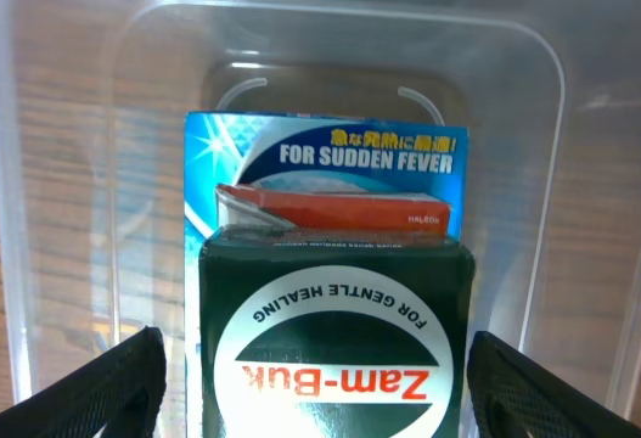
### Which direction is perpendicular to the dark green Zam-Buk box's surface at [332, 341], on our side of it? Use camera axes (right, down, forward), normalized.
x=0.04, y=0.06, z=-1.00

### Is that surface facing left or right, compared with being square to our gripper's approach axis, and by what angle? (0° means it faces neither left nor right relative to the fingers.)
2 deg right.

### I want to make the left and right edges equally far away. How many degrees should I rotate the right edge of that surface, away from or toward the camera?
Turn it 4 deg toward the camera.

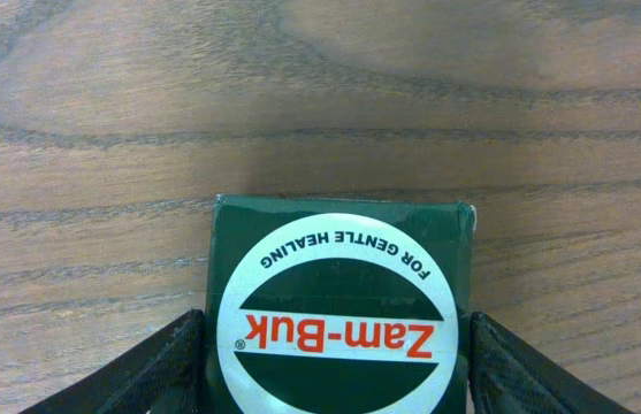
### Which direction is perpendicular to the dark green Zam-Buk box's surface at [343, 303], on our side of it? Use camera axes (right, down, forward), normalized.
x=-0.04, y=-0.09, z=-0.99

